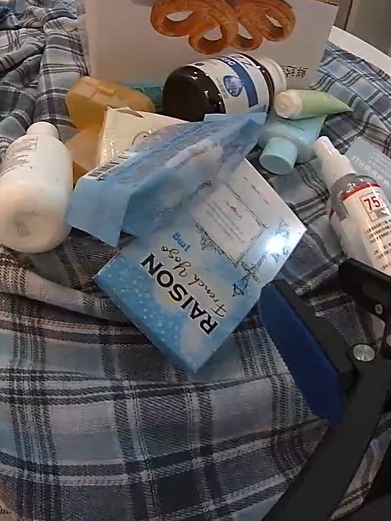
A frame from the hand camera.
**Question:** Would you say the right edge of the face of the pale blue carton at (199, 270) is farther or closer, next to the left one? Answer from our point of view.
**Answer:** farther

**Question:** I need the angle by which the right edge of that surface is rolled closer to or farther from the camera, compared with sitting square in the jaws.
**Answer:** farther from the camera by 11°

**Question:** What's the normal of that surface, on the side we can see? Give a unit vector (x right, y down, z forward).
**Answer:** x=0.40, y=-0.13, z=-0.91

